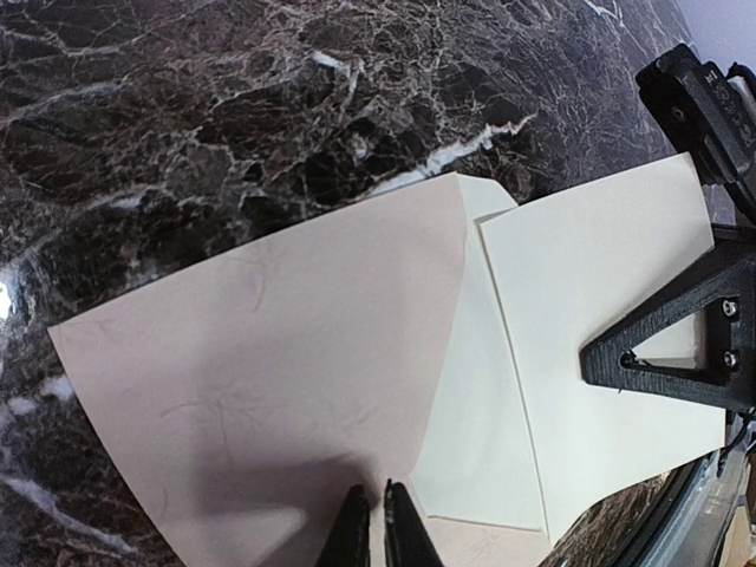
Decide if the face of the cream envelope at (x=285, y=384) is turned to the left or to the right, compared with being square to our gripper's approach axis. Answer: To the right
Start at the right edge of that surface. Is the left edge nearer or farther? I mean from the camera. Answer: Nearer
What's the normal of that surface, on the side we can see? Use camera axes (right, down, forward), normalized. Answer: x=0.50, y=-0.06, z=-0.86
